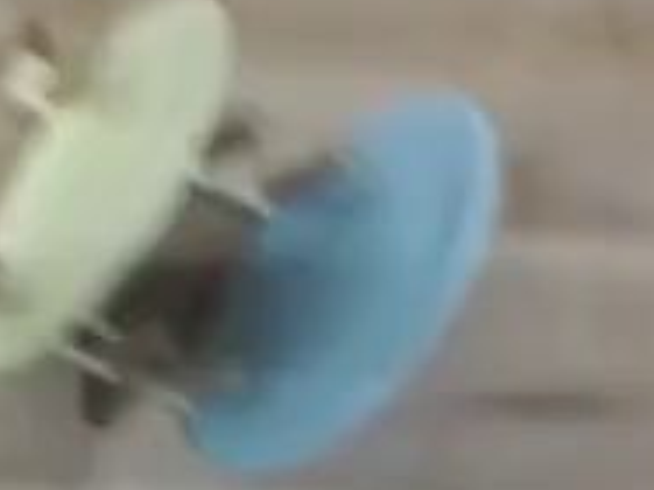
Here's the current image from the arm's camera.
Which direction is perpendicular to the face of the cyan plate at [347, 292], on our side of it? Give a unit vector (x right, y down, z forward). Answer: (-0.77, -0.47, -0.43)
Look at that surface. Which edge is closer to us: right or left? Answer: right
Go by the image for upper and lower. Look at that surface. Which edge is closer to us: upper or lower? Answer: lower
